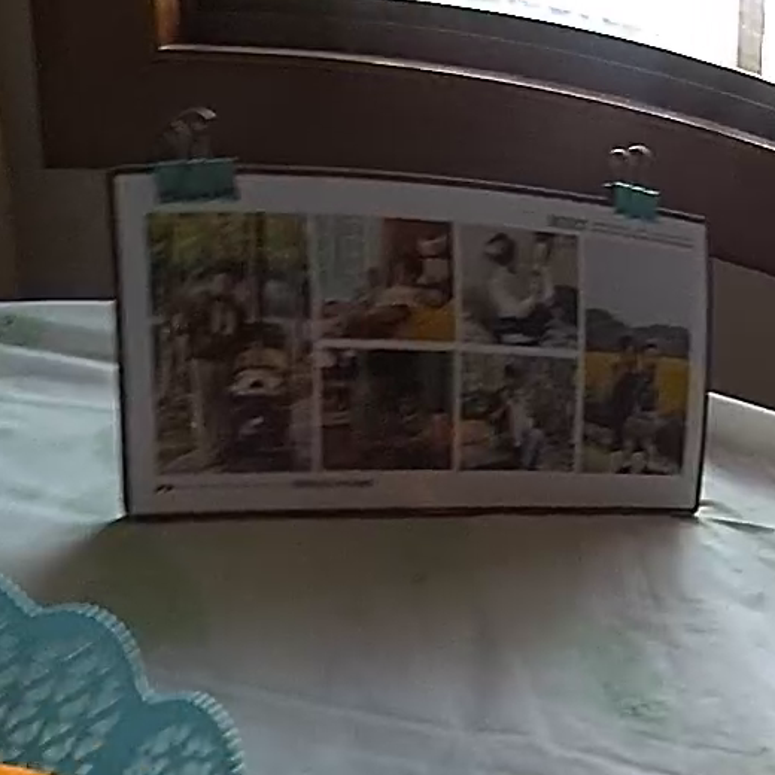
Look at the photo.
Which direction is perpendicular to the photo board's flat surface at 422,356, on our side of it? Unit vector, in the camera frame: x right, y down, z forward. (0.35, 0.10, -0.93)
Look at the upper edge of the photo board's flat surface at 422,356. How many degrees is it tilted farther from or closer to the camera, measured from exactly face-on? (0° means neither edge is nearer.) closer to the camera by 4 degrees
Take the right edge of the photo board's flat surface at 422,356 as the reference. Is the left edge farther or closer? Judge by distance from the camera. closer
